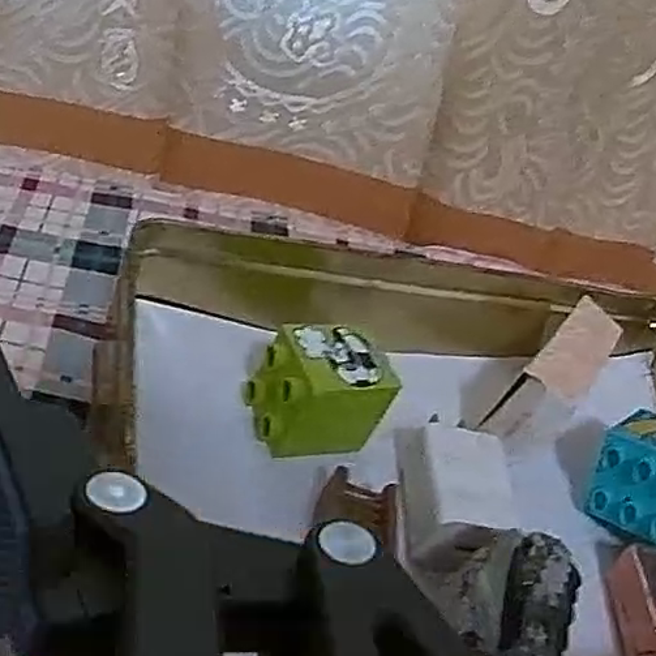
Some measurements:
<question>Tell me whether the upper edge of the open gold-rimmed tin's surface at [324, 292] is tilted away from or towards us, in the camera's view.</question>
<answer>towards</answer>
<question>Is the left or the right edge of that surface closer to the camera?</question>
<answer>left</answer>
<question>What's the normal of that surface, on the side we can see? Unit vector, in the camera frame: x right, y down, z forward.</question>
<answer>(0.33, 0.44, -0.83)</answer>
